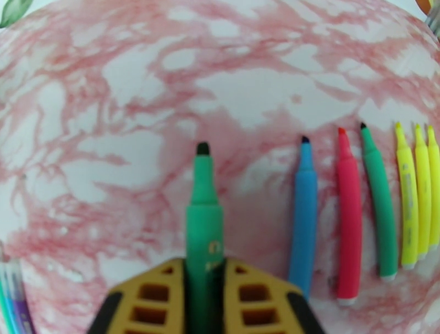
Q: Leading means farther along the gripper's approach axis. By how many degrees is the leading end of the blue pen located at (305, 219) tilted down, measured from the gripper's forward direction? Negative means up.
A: -42
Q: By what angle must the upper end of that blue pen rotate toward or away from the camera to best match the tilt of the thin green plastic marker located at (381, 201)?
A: Turn it 4° toward the camera
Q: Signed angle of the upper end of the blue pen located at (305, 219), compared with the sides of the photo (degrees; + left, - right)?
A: -2
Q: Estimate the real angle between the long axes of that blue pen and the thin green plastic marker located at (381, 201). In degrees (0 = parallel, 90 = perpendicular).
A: 9°
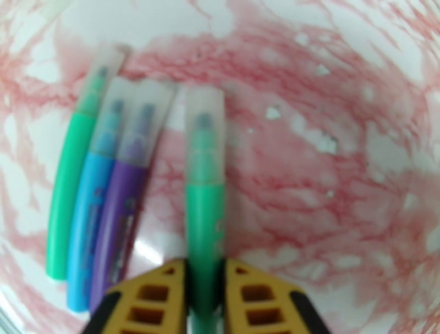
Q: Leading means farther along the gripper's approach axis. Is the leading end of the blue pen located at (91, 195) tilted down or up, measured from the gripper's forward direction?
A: Up
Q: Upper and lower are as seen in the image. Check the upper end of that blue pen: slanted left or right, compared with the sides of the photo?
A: Right
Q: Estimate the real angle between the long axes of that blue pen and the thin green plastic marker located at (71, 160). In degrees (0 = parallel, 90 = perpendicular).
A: 2°
